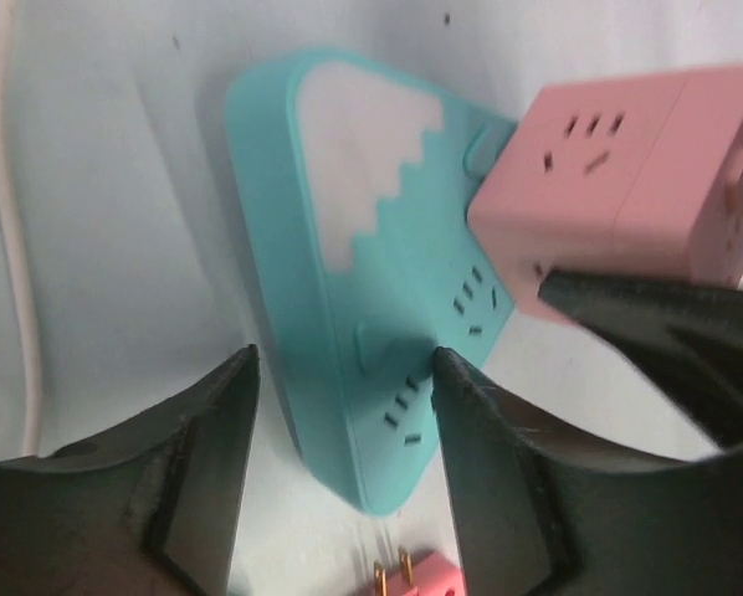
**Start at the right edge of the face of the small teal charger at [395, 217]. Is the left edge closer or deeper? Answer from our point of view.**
Closer

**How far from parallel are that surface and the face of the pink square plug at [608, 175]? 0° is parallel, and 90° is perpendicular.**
85°

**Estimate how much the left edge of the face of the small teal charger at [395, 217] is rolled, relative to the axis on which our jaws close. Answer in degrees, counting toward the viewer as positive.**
37

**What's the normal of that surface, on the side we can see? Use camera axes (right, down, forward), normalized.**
(0.63, 0.15, -0.76)

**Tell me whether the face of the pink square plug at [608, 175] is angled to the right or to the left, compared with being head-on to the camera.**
Left

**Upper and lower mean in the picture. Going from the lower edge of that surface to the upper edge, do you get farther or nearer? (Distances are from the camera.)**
Farther

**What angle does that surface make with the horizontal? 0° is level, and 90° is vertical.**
78°

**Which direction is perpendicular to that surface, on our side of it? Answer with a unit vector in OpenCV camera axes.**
(-0.52, -0.55, -0.66)

